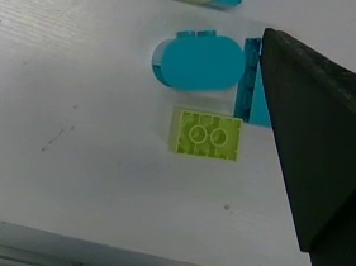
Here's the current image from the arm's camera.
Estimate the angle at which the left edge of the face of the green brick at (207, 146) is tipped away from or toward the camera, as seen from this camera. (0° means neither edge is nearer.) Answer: 14° toward the camera
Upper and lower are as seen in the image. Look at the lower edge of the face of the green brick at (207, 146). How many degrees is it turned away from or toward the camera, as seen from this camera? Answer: 8° away from the camera
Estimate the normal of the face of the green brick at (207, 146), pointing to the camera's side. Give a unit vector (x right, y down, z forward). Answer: [0.19, 0.11, -0.98]
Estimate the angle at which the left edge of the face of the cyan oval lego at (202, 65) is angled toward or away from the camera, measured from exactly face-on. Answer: 16° toward the camera
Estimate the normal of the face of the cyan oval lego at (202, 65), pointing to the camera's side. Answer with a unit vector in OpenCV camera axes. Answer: [0.23, 0.18, -0.96]
